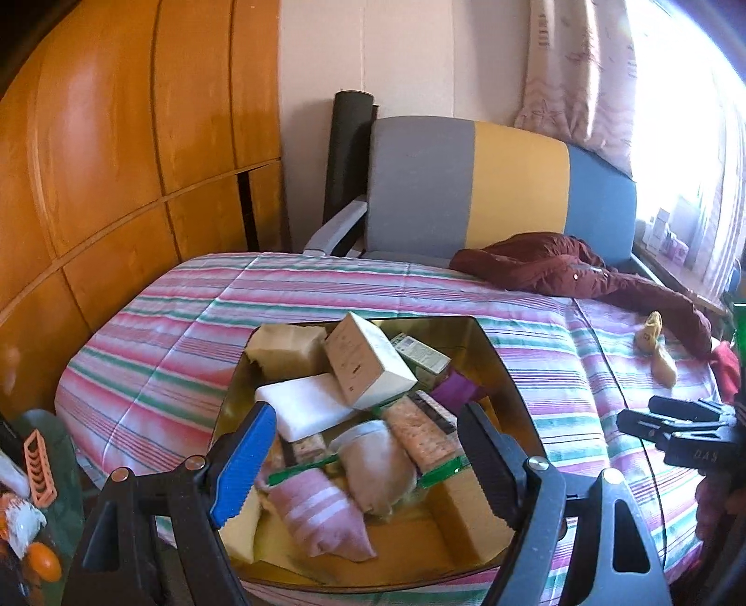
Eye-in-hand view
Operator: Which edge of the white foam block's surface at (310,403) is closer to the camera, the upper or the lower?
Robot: lower
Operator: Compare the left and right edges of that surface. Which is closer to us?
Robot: left
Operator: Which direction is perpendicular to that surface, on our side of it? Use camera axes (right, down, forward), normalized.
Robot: [0.41, -0.87, -0.29]
